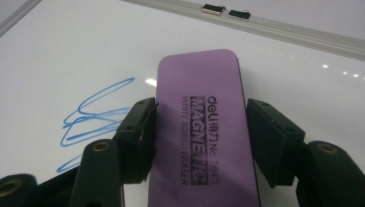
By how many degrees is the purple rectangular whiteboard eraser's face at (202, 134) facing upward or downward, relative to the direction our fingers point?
41 degrees up.
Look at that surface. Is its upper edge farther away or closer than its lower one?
Farther away.
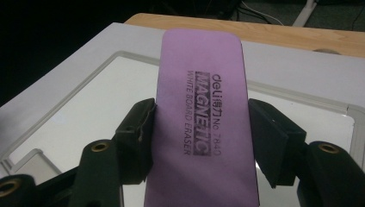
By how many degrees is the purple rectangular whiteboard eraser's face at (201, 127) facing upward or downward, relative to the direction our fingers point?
40 degrees up.
